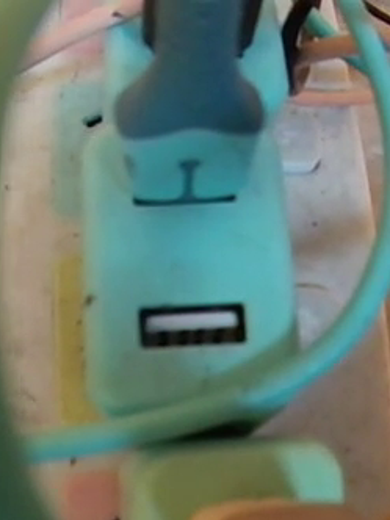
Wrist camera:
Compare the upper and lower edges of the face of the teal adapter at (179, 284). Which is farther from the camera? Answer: upper
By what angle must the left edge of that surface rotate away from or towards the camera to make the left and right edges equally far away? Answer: turn it away from the camera by 1 degree
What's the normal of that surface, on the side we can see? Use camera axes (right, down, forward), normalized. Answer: [0.04, -0.29, -0.96]
